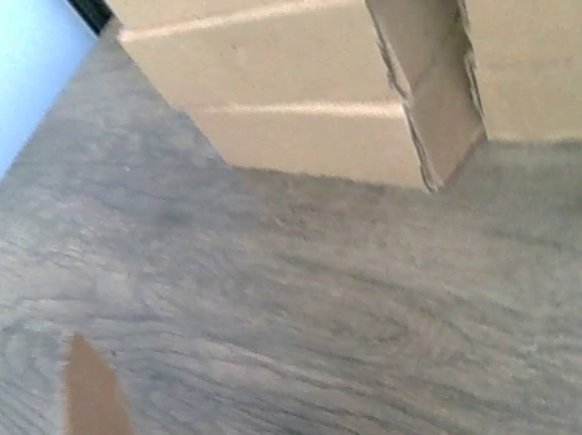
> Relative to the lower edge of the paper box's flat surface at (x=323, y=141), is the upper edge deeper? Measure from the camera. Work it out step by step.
Normal (right, down, forward): x=-0.49, y=0.78, z=-0.38
Result: Nope.
